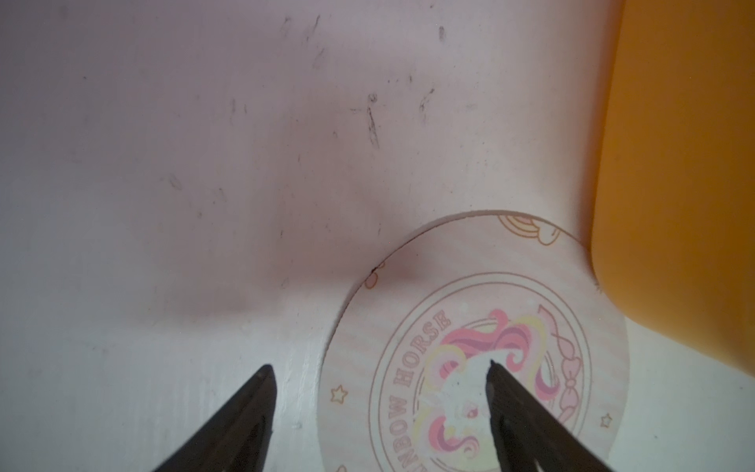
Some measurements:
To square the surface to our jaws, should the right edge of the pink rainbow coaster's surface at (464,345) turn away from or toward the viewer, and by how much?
turn it toward the viewer by 9 degrees
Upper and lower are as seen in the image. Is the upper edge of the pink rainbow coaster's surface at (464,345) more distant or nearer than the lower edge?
nearer
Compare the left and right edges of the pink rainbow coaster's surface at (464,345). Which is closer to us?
left
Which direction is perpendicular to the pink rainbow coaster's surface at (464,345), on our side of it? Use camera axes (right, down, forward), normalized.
(0.16, 0.10, -0.98)
